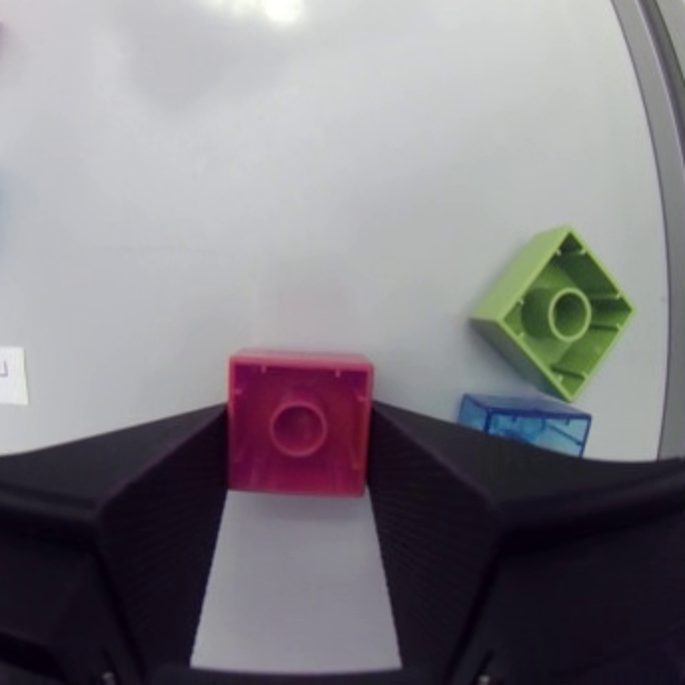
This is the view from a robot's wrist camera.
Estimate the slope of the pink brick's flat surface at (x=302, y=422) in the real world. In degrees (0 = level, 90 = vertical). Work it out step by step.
Normal (right, down, forward): [0.08, 0.08, -0.99]
Up: [0.07, 0.10, -0.99]
Result: 1°.

